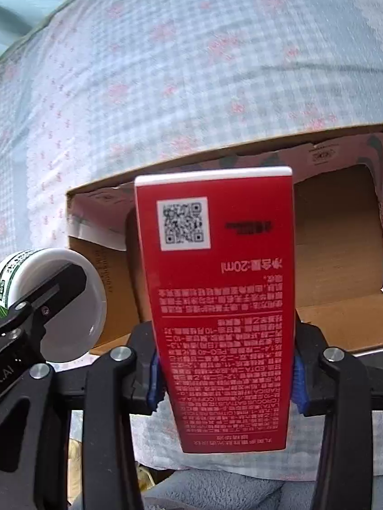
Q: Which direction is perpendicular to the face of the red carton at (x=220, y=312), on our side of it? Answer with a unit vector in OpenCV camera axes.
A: x=-0.13, y=0.23, z=-0.96
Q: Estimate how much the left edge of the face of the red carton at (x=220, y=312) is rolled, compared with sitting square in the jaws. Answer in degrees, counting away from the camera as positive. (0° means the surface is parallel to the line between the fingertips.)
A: 1
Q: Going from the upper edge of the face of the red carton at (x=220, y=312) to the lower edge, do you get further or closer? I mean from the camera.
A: further
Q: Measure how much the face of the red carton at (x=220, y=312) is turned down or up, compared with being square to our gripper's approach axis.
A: up by 7°
